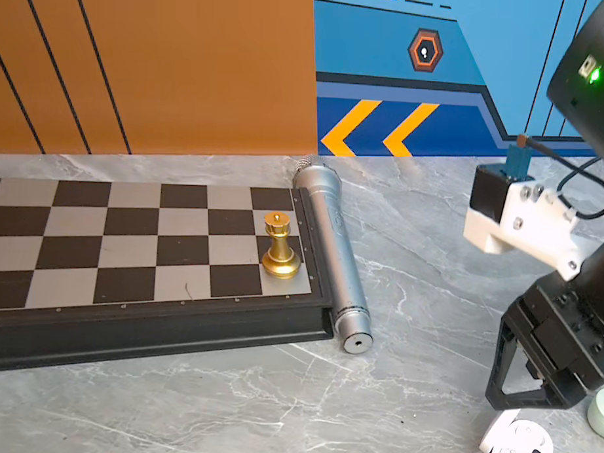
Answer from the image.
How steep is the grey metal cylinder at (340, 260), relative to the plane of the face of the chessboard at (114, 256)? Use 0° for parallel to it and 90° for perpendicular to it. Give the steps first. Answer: Ends: upper (317, 157); lower (360, 352)
Axis, lower to upper (right, down, forward): [-0.08, -0.63, 0.77]
Other normal: [-0.01, -0.82, -0.58]
Result: 4°
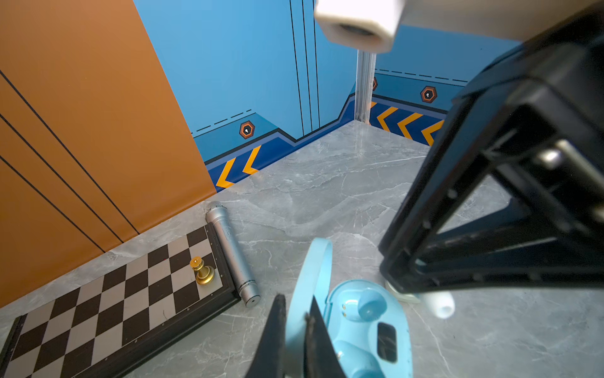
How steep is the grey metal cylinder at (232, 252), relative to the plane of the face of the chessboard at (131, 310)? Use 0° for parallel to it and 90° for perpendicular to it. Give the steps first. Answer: Ends: upper (212, 201); lower (253, 306)
Axis, lower to upper (right, down, forward): [-0.53, -0.57, 0.62]
Other normal: [-0.10, -0.75, -0.65]
Result: 4°
